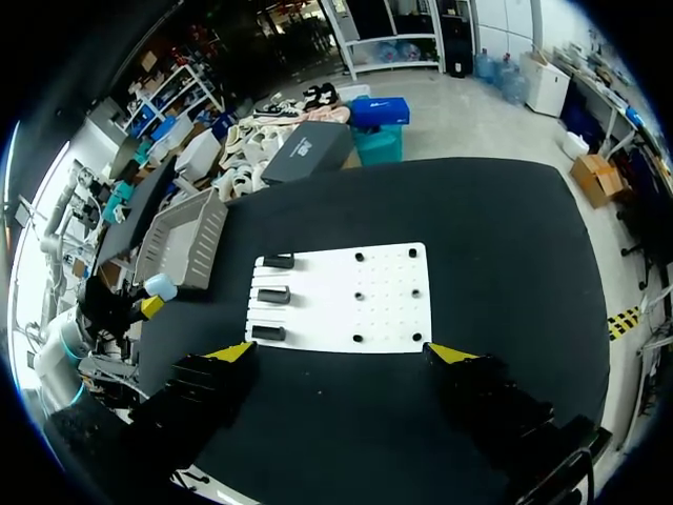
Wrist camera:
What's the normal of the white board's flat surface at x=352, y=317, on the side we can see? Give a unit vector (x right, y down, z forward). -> (-0.31, -0.41, -0.86)
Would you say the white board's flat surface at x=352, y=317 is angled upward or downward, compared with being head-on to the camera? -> up
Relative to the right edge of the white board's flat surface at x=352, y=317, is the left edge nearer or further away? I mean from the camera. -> further away
